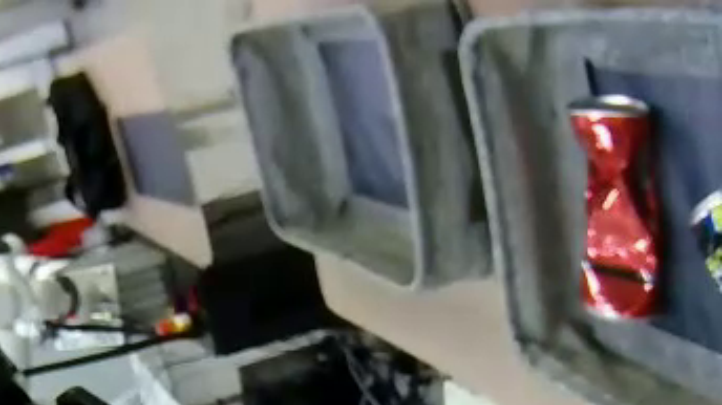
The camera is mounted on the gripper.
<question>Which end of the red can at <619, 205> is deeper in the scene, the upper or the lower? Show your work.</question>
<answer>Ends: lower <618, 318>; upper <612, 94>
Axis, upper to lower (right, down, forward): (0.10, 0.96, 0.25)
Result: Lower.</answer>
